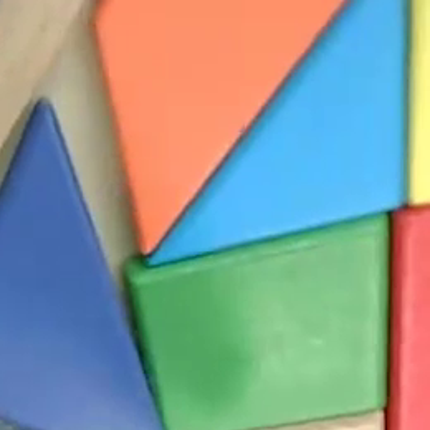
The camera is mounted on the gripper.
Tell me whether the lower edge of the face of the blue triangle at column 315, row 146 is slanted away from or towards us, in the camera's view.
away from us
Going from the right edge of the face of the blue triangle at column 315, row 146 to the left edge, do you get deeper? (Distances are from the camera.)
no
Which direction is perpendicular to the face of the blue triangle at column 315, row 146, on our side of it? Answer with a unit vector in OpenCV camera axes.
[0.22, 0.36, -0.91]
